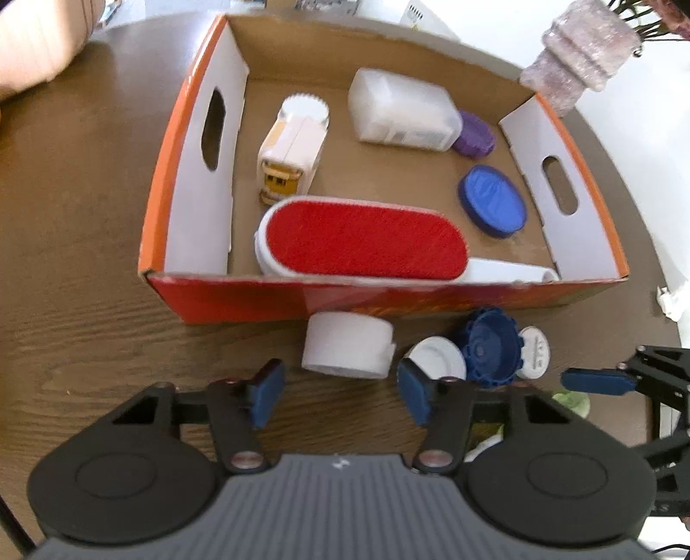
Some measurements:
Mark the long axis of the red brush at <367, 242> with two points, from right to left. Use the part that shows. <468, 254> and <265, 233>
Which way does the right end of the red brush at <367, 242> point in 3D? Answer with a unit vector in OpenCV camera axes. [0.97, 0.06, 0.25]
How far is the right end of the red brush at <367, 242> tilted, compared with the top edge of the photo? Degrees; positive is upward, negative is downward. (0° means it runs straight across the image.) -6
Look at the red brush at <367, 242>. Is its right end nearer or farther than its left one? Farther.
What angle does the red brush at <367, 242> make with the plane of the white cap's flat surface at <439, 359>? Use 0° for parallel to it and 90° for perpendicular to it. 1 deg.
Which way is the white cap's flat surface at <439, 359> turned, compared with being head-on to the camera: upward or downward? Up.
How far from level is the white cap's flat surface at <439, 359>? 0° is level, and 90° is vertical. 0 deg.
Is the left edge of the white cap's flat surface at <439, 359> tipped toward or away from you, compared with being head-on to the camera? Toward.
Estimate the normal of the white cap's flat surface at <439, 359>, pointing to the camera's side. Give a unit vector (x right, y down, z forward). [0.27, -0.35, -0.90]
